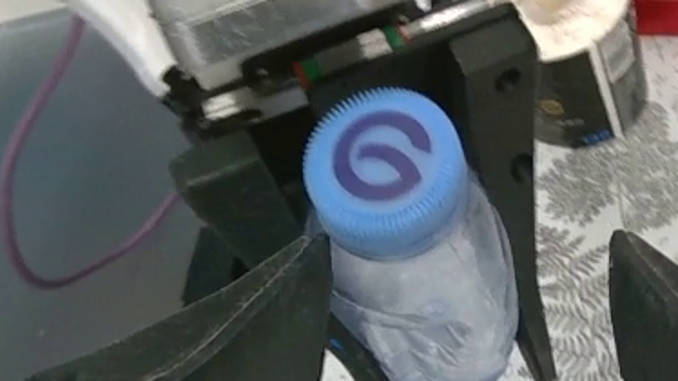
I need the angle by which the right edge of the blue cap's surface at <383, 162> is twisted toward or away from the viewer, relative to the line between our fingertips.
toward the viewer by 3°
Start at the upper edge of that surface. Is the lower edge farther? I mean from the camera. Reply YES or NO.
NO
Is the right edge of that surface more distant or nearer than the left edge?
nearer
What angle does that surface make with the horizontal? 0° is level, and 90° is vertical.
20°
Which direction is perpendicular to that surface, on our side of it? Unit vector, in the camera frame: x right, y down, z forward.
[-0.23, -0.30, -0.93]
